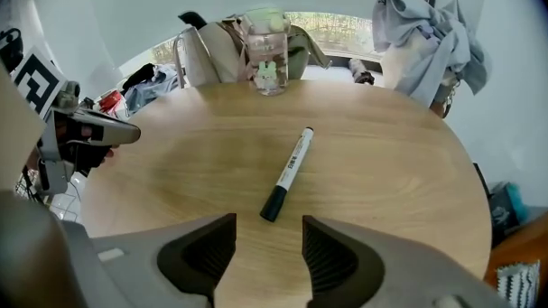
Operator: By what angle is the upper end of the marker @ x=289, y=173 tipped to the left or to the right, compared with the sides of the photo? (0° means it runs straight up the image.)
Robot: 26 deg right
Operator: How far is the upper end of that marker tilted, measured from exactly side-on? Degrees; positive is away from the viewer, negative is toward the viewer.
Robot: 29
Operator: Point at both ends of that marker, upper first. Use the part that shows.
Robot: x=310, y=127 and x=265, y=219
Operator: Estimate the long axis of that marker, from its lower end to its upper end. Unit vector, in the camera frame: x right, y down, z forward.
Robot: x=0.45, y=-0.75, z=0.49
